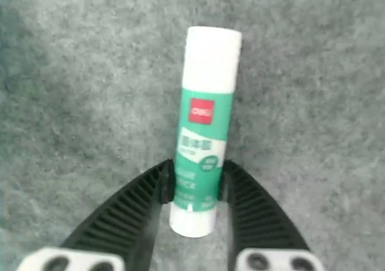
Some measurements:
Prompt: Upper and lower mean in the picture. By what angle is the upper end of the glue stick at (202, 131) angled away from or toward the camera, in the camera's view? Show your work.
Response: Ends: upper (216, 27); lower (187, 237)
Axis, lower to upper (right, down, forward): (0.13, -0.97, -0.20)
Result: 12 degrees toward the camera

